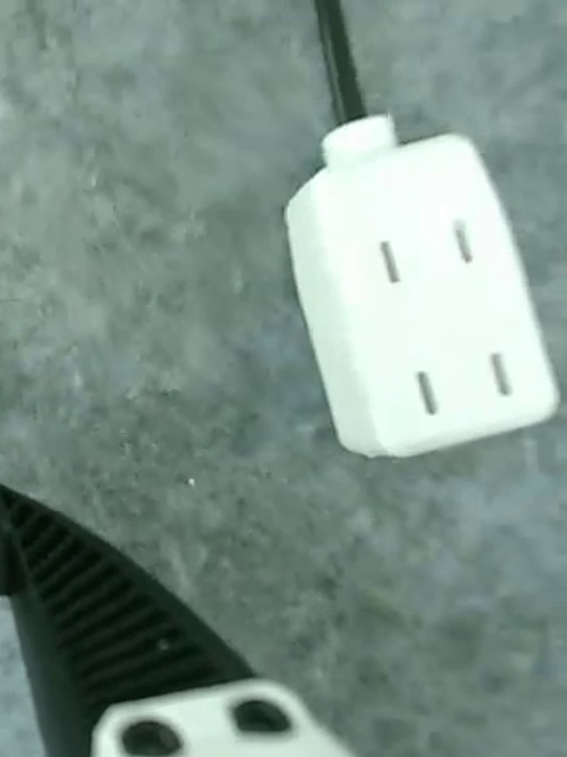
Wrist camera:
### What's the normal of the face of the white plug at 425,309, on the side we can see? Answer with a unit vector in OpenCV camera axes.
[0.22, -0.07, -0.97]

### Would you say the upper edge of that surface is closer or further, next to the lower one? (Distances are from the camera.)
Further.

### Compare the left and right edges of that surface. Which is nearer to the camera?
Left.

